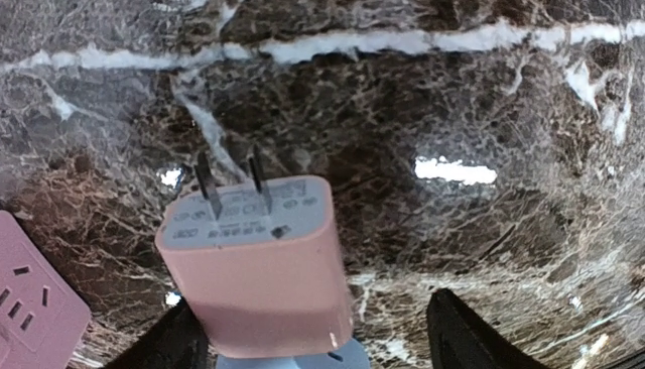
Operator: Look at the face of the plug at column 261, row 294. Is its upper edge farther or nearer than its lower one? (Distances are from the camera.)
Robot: nearer
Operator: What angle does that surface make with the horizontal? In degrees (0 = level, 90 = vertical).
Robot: 2 degrees
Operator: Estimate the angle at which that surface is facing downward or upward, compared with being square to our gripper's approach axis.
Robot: 5 degrees up
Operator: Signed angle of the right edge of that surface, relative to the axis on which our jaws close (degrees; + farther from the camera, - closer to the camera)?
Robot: 1
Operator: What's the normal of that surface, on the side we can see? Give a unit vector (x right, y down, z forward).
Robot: x=0.03, y=0.48, z=-0.88
